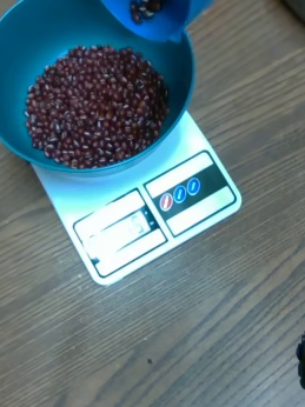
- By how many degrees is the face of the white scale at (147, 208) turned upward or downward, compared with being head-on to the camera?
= 9° up.
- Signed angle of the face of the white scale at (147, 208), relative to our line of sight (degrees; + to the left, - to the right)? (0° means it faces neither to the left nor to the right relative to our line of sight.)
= -2
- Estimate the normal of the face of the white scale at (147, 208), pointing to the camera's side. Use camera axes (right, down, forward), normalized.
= (0.05, -0.16, -0.99)
